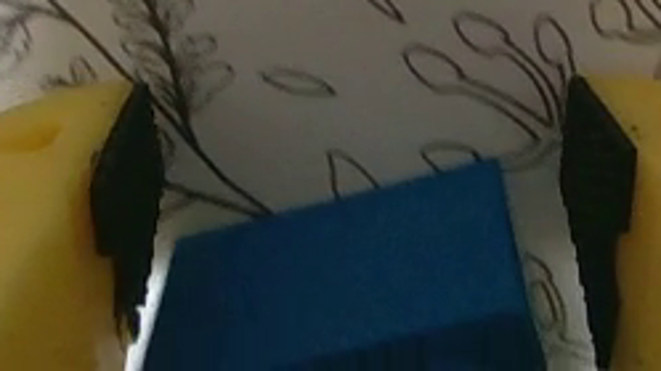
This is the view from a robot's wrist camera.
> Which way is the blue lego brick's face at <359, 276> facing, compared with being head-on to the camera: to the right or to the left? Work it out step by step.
Normal (right, down, forward): (-0.27, -0.71, -0.65)
Result: Left.
